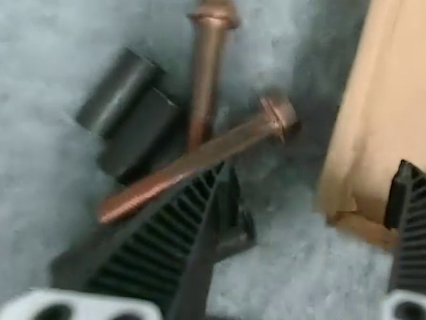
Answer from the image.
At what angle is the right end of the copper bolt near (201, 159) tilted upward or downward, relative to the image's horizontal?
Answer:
Upward by 29°.
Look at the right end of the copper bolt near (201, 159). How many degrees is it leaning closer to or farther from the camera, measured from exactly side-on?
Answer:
Closer to the camera by 10°.
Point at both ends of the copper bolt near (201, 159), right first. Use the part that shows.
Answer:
(293, 108) and (97, 215)
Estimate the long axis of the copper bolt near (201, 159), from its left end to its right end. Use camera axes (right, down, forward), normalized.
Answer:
x=0.87, y=-0.47, z=-0.14
